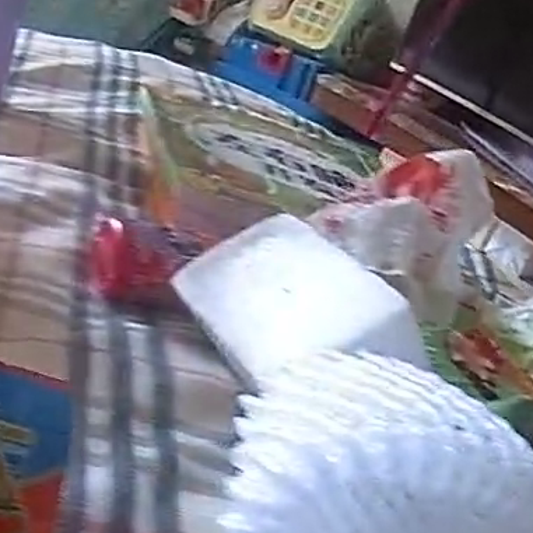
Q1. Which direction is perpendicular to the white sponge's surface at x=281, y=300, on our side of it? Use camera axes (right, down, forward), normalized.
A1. [-0.38, -0.73, -0.57]

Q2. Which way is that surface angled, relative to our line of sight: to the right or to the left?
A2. to the left

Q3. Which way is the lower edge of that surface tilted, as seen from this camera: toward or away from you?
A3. toward me

